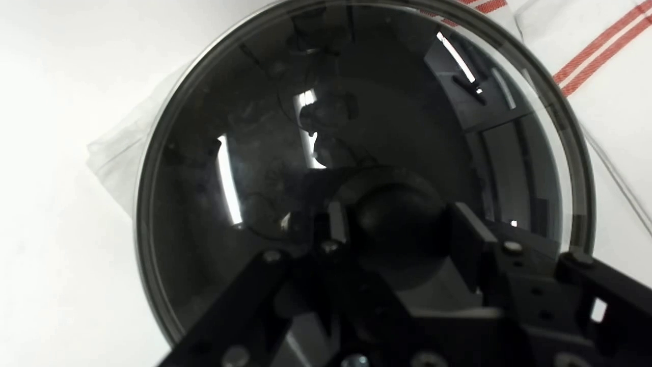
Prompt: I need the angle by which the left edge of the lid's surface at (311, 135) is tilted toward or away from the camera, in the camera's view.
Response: toward by 4°

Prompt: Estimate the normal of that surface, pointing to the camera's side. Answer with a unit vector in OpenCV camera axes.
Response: (0.12, 0.01, -0.99)

